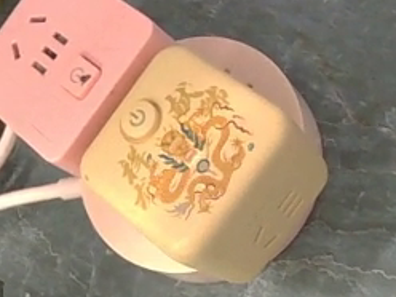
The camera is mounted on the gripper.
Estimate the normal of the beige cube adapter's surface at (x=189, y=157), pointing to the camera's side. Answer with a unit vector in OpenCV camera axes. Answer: [-0.39, -0.31, -0.87]
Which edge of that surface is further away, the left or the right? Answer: left
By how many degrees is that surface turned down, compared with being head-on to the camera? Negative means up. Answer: -19
